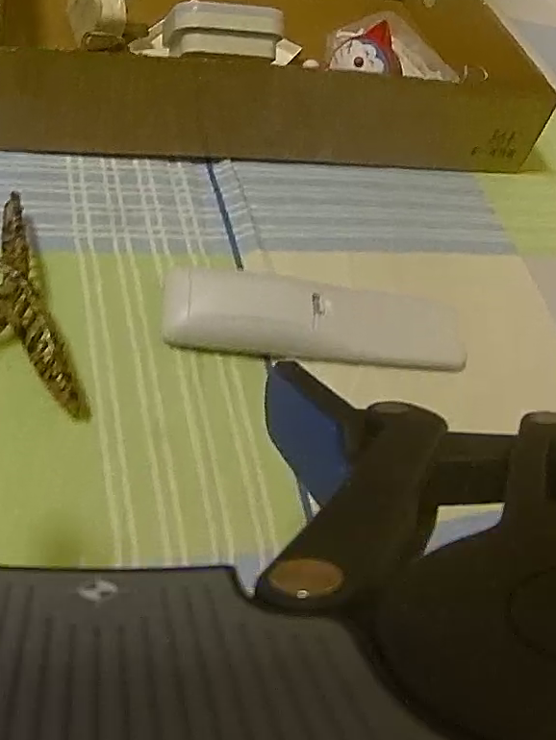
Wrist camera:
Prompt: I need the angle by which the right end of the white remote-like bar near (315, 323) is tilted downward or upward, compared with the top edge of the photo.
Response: down by 7°

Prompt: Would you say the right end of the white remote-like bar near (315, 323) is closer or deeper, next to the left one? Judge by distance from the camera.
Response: deeper

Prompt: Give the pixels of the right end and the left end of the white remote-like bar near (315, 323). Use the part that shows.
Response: (468, 342) and (161, 302)

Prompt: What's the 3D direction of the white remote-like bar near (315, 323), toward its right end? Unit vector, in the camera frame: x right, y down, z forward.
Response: (0.93, 0.12, 0.36)

